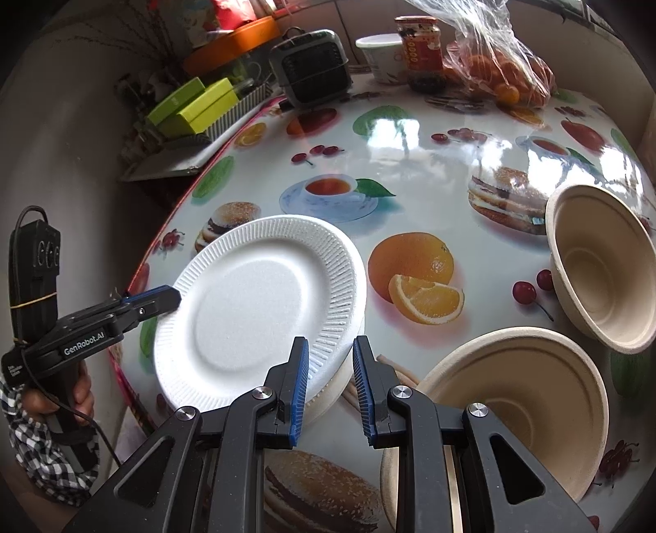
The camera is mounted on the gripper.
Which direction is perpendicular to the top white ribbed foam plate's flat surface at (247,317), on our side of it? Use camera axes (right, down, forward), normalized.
x=-0.31, y=-0.54, z=-0.78

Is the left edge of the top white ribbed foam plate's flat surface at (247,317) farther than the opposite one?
Yep

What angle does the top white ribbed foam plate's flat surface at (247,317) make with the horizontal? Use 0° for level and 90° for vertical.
4 degrees

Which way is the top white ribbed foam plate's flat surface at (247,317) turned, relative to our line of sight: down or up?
Up

